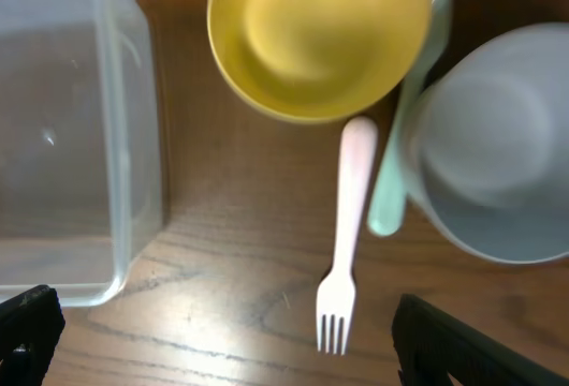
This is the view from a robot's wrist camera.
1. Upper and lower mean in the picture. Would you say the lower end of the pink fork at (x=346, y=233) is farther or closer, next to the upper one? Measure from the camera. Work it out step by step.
Ends: lower (x=328, y=354); upper (x=363, y=117)
Axis, upper to lower (right, down, forward): x=-0.11, y=0.99, z=0.13
Result: farther
